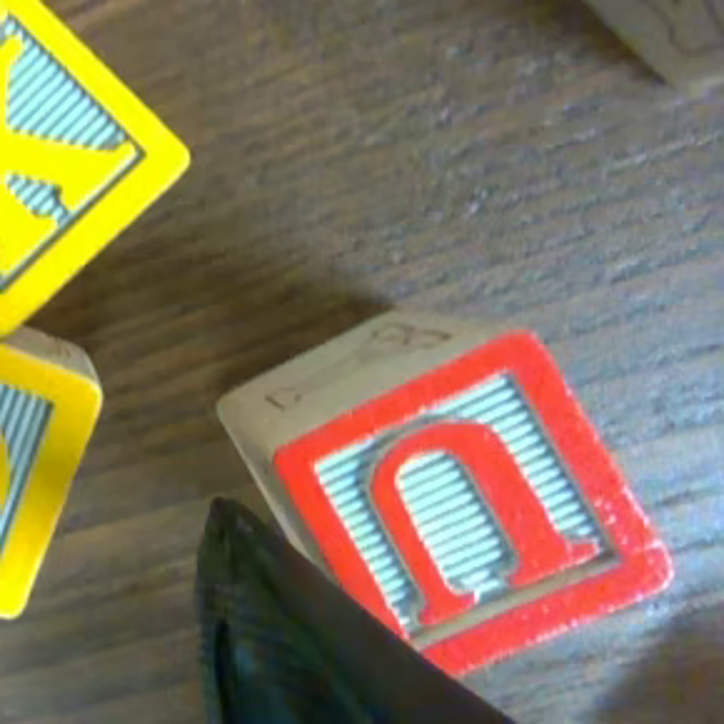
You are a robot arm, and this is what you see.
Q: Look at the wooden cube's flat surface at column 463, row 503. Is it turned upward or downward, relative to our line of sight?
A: Downward
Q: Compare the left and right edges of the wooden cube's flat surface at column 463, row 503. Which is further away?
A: The right edge
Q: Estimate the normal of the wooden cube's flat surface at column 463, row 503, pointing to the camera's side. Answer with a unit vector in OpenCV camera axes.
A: [0.33, 0.14, -0.94]
